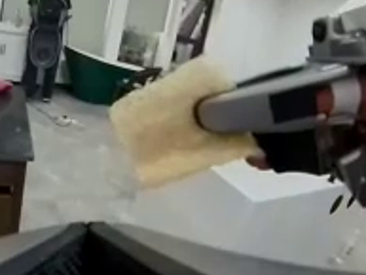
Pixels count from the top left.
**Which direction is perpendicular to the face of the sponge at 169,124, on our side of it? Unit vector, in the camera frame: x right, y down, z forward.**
(0.00, 0.12, -0.99)

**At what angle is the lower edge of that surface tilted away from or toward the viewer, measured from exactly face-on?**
5° away

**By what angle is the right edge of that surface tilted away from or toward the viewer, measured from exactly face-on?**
2° toward

